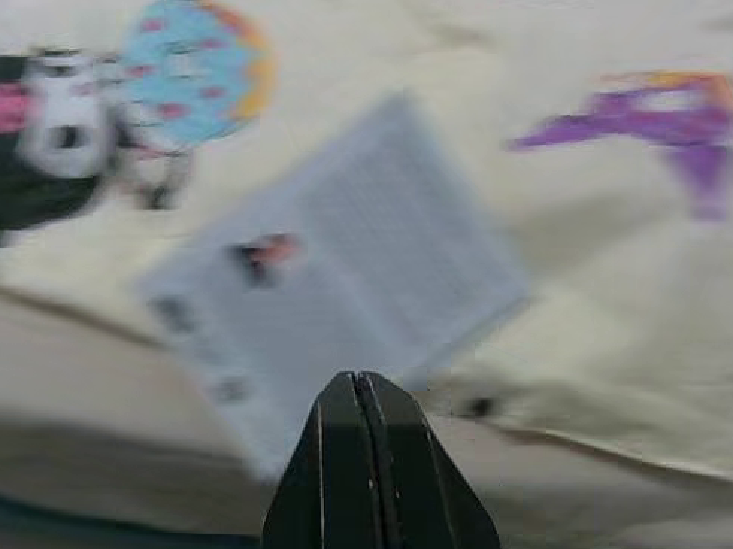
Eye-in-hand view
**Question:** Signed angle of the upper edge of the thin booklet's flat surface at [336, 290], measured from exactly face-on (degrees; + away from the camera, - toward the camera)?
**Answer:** 2

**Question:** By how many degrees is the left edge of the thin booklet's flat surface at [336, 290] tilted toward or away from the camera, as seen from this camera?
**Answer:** 4 degrees toward the camera

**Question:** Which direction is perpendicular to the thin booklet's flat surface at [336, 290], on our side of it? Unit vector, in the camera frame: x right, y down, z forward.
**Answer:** [0.12, -0.07, -0.99]

